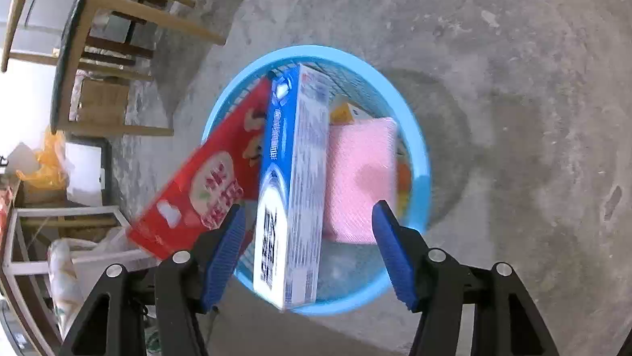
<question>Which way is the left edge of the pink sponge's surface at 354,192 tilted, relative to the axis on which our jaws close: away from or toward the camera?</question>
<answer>Away</answer>
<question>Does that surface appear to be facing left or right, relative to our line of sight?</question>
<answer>Left</answer>
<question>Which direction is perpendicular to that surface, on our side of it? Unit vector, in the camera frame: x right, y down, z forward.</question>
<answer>x=-0.34, y=-0.01, z=-0.94</answer>
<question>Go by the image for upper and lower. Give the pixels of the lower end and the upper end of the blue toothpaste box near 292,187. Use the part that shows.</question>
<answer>288,309 and 299,64</answer>
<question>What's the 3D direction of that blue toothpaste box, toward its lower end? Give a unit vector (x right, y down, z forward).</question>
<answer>x=-0.04, y=1.00, z=-0.08</answer>
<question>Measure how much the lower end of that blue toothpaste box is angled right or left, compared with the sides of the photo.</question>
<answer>3 degrees left</answer>
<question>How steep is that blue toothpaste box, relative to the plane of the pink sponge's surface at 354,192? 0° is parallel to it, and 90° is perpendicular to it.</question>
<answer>4 degrees</answer>
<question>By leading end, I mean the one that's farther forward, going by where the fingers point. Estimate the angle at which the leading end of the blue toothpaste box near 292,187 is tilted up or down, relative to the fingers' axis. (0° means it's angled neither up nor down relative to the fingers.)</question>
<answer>64 degrees up</answer>
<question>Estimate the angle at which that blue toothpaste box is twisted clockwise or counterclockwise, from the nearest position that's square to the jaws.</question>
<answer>2 degrees clockwise</answer>
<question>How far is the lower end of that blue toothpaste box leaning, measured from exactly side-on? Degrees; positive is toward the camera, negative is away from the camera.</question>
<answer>3</answer>
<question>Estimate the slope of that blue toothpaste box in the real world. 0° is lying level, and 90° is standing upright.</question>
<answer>9 degrees</answer>
